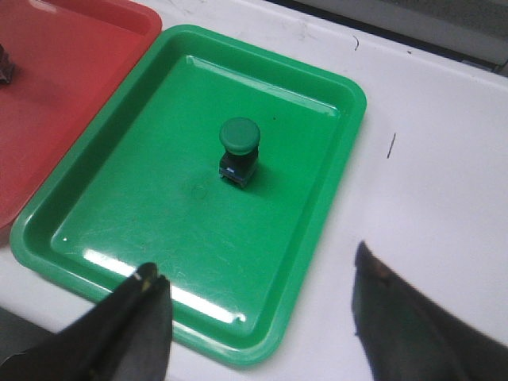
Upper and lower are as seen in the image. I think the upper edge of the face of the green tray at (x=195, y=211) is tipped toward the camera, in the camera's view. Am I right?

no

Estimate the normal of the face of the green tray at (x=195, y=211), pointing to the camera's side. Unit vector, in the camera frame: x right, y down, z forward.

[0.06, -0.46, -0.89]

